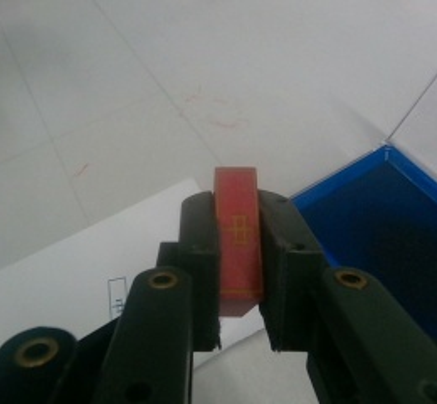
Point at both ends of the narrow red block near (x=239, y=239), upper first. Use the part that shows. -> (x=234, y=166) and (x=244, y=315)
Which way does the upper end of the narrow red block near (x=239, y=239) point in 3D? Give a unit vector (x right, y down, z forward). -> (-0.04, -0.87, 0.48)
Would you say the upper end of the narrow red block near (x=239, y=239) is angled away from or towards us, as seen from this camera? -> away from us
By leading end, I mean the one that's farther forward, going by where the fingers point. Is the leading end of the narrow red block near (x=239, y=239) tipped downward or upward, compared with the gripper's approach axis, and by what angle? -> upward by 43 deg
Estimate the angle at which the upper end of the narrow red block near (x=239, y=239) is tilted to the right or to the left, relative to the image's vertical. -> to the left by 4 deg
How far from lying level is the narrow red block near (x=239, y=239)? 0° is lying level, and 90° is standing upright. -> 4 deg
